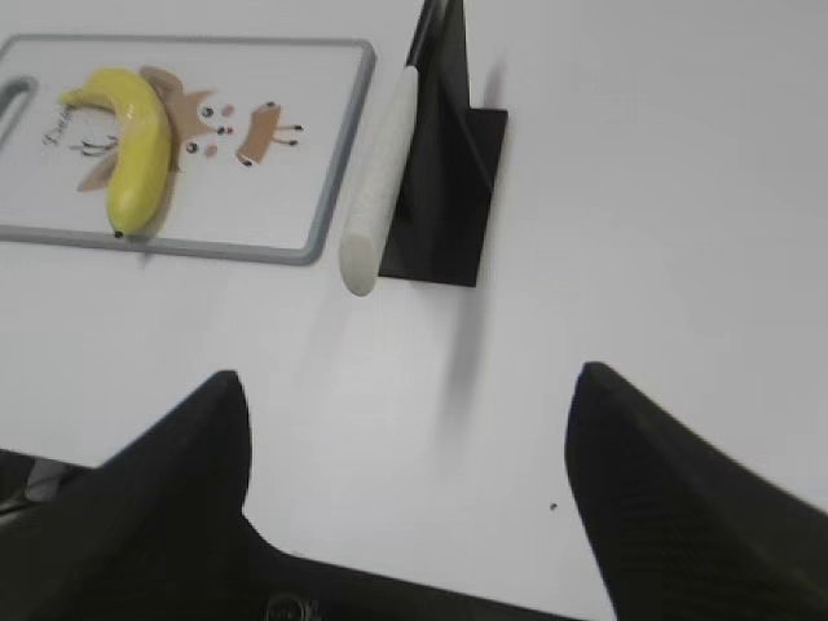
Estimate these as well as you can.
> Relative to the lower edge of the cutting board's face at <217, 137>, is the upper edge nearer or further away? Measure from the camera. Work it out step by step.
Normal (right, down, forward): (-0.13, -0.43, -0.89)
Result: Further away
